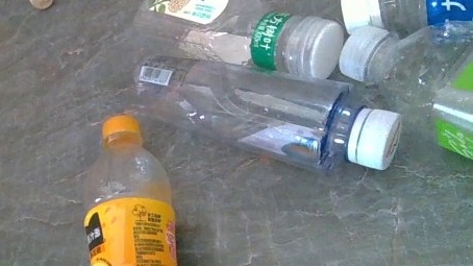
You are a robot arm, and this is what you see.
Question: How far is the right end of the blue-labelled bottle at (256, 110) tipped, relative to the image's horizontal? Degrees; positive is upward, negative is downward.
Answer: -15

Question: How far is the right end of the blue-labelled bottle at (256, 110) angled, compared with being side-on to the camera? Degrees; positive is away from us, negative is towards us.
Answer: -26

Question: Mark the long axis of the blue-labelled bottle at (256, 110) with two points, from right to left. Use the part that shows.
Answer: (396, 147) and (133, 78)

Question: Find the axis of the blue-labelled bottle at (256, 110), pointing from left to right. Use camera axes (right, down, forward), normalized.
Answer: [0.86, 0.27, -0.42]

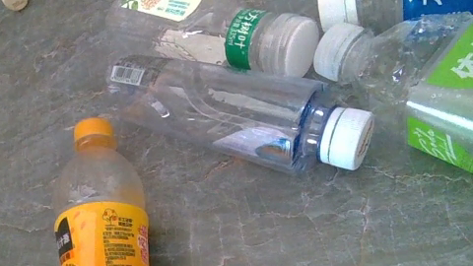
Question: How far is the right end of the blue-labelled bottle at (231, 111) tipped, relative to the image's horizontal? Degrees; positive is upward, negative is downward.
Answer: -14

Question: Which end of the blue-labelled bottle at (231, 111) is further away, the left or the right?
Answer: Left

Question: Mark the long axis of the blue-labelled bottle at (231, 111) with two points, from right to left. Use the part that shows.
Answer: (367, 147) and (106, 79)

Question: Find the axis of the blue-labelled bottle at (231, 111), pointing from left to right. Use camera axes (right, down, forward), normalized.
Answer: [0.89, 0.26, -0.37]

